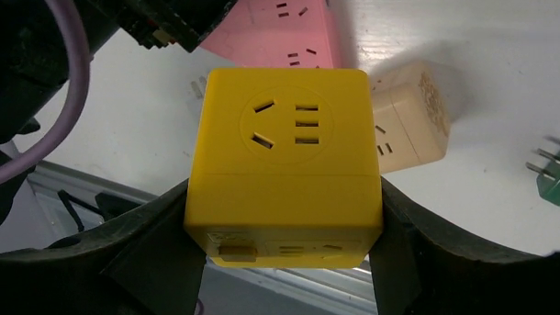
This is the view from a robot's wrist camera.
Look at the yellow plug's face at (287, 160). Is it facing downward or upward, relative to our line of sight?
up
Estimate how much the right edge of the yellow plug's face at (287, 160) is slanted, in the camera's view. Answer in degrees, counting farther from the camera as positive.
-1
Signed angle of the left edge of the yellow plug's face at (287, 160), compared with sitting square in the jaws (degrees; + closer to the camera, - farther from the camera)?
1
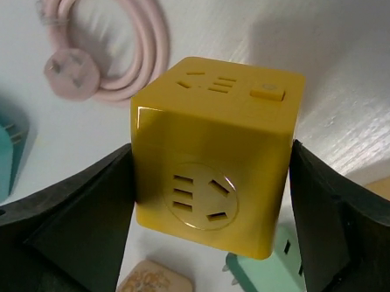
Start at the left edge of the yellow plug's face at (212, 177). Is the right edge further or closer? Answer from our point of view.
closer
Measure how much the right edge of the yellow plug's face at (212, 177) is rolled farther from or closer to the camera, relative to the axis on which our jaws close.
closer by 15 degrees
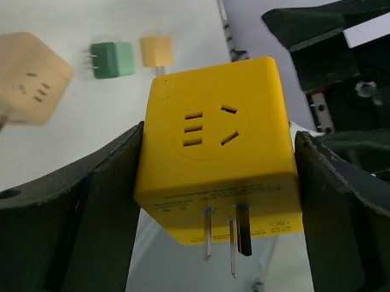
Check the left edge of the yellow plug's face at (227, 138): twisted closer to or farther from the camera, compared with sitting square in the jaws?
farther
